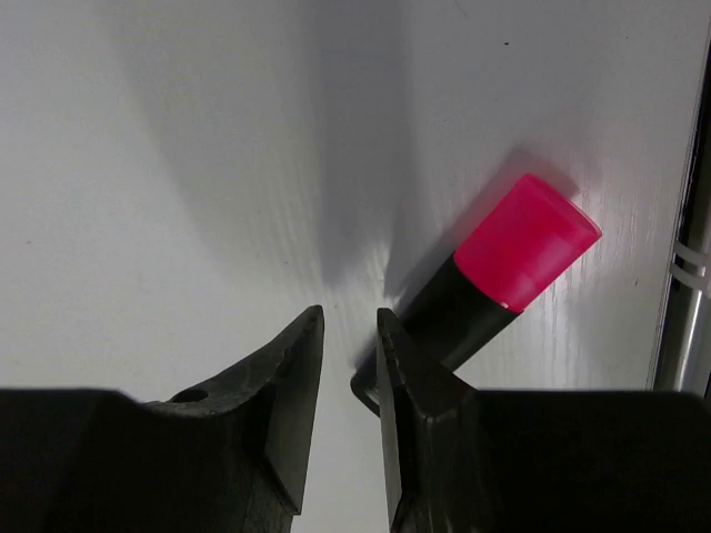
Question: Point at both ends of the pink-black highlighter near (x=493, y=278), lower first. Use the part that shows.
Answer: (x=422, y=349) and (x=570, y=201)

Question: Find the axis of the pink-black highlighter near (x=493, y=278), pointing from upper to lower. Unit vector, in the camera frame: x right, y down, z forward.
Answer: [-0.48, 0.67, 0.56]

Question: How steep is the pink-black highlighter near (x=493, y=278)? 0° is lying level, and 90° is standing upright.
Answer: 1 deg

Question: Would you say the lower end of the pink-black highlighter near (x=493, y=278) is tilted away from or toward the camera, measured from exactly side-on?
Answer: away

